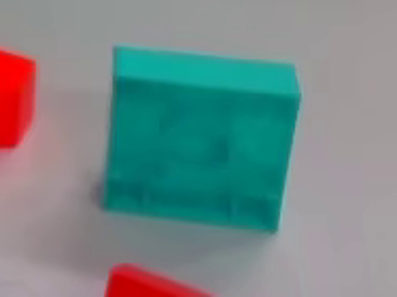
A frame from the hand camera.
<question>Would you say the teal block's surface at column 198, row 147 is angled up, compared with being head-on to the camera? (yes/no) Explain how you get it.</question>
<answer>Normal (right, down, forward): [0.02, 0.65, -0.76]
Result: no</answer>
